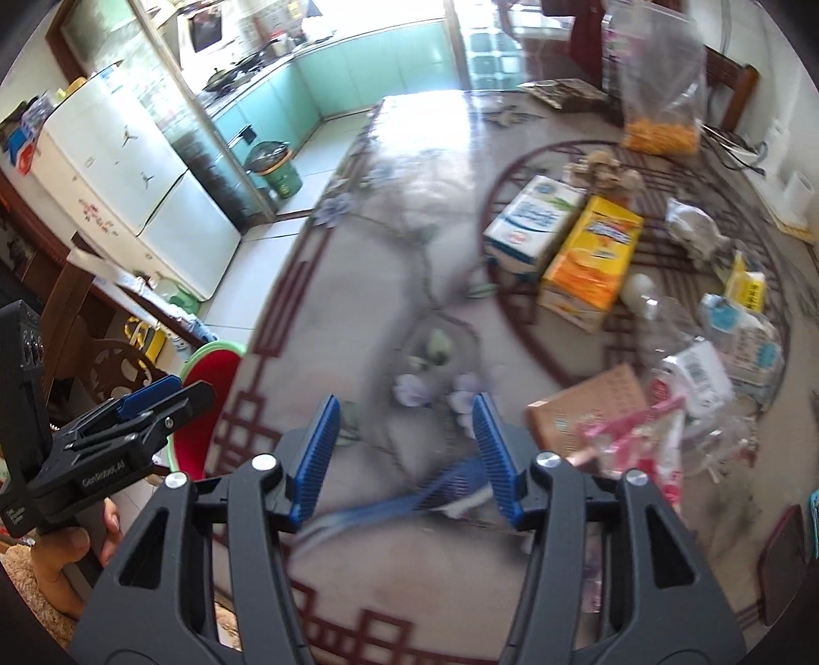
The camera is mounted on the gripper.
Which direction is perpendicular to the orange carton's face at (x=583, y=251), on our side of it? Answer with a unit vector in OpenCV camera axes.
[-0.23, -0.44, -0.87]
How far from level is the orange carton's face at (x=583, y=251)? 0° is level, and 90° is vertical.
0°.
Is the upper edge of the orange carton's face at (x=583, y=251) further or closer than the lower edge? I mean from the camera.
Further.
